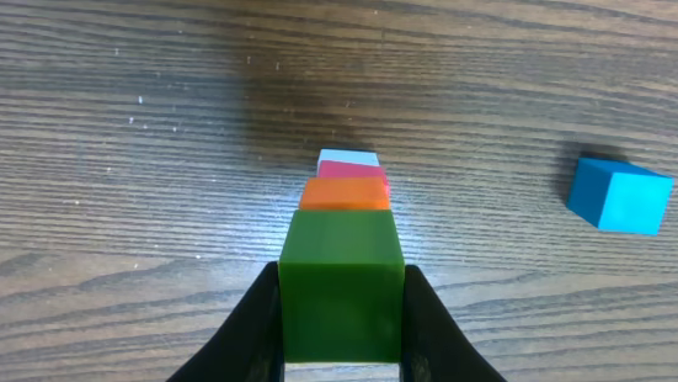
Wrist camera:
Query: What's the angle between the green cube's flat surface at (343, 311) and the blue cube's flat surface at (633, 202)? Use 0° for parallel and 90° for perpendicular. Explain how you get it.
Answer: Normal (right, down, forward): [-0.02, 0.18, -0.98]
Other normal: [-0.05, 0.29, -0.96]
Result: 7 degrees
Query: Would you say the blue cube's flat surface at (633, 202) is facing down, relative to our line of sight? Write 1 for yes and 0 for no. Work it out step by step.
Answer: Normal (right, down, forward): [-0.05, 0.29, -0.96]
Result: 1
